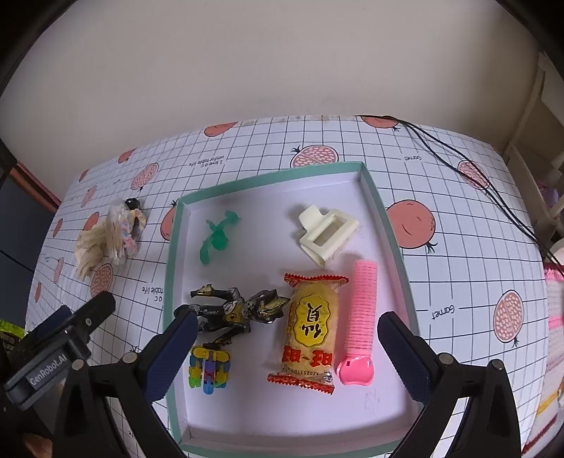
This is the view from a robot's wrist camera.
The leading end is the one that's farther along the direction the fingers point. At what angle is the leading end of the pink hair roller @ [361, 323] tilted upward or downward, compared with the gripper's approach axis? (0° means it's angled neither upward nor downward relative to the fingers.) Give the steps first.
Ends: upper [365, 259]; lower [353, 385]
Axis, lower to upper (right, down, forward): x=0.17, y=-0.85, z=0.50
Fingers: x=0.01, y=-0.17, z=0.99
Result: upward by 50°
